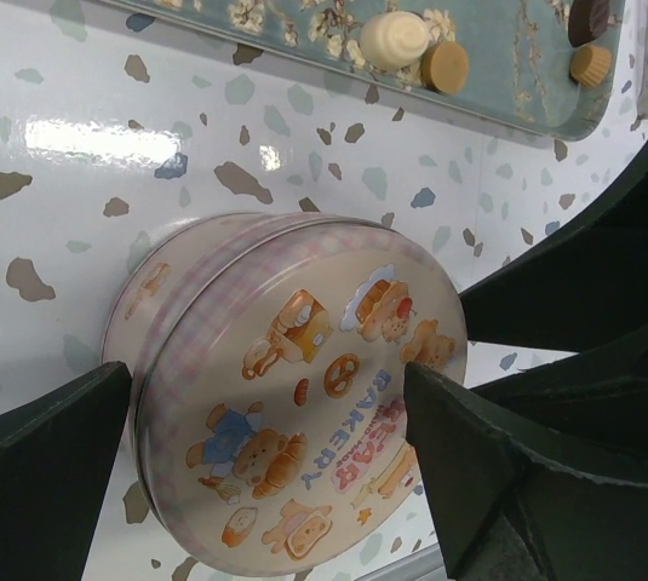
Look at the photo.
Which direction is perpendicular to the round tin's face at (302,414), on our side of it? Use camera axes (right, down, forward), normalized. [0.58, 0.25, -0.77]
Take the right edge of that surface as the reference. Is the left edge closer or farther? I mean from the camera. closer
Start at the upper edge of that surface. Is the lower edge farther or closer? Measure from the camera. farther
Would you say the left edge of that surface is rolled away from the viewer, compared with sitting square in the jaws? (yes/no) no
